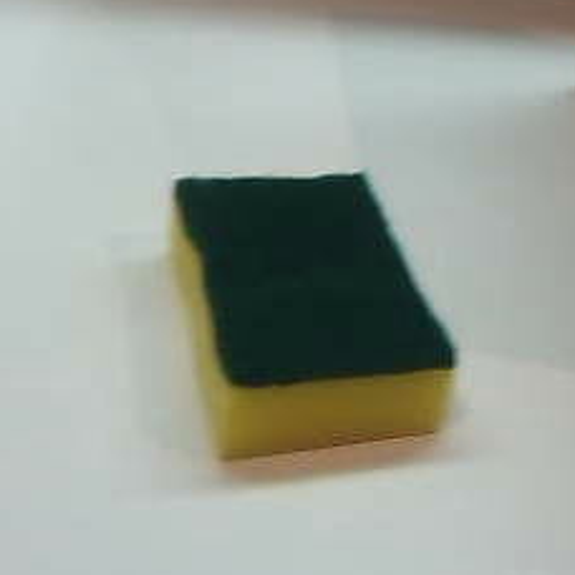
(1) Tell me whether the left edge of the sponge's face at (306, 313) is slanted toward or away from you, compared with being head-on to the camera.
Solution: Toward me.
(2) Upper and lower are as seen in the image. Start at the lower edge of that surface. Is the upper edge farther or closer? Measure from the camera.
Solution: Farther.
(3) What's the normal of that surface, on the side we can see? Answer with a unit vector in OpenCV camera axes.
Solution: [0.10, -0.78, -0.62]
